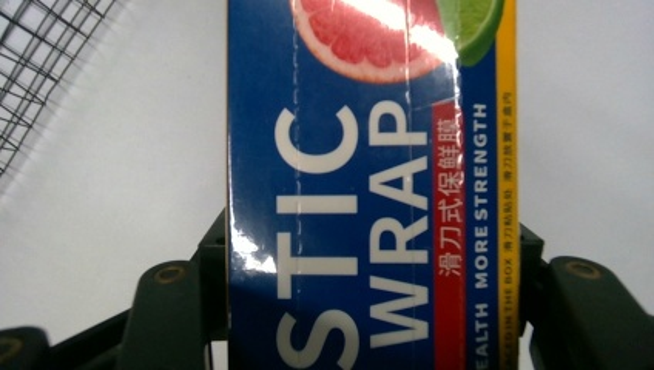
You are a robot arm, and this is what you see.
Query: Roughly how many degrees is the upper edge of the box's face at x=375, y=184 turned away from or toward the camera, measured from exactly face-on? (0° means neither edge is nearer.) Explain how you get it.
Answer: Normal (right, down, forward): x=-0.04, y=0.01, z=-1.00
Result: 0 degrees
